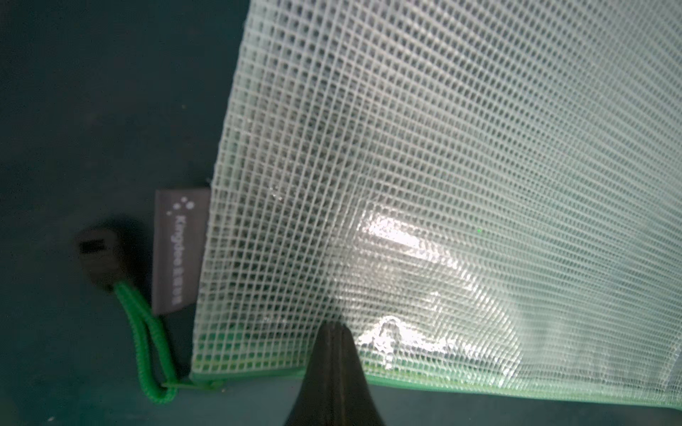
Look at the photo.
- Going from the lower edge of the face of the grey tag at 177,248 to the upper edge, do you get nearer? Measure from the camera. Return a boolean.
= true
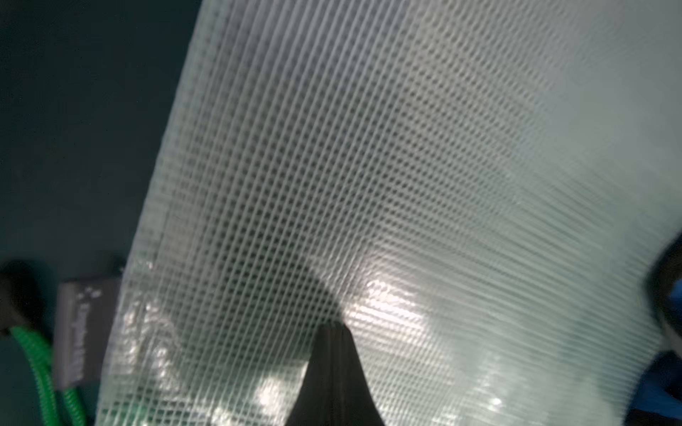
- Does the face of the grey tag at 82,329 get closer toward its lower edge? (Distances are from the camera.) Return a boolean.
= false
